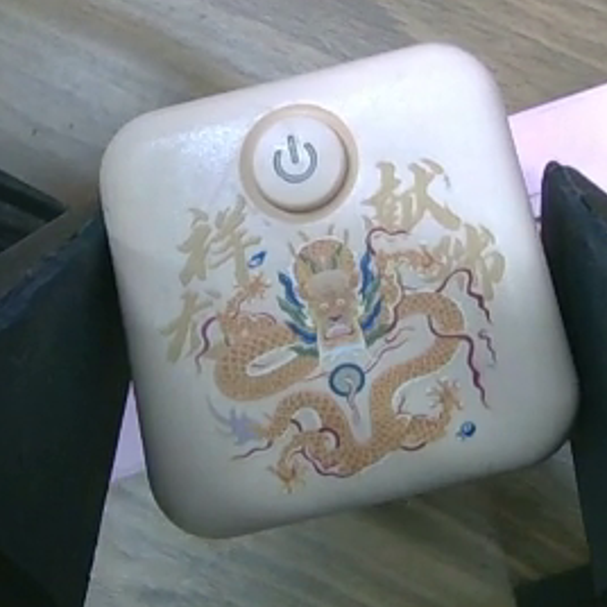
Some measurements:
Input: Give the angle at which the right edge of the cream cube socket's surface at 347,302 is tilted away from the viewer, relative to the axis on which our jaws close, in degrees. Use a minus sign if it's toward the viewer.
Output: 2
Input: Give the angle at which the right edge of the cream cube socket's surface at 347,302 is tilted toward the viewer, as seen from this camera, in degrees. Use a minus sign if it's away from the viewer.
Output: 1
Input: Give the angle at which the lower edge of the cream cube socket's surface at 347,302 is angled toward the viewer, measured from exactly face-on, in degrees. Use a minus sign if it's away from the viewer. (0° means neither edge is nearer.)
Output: -5
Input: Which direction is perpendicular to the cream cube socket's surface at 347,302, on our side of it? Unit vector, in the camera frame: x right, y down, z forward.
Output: x=-0.06, y=0.08, z=-0.99
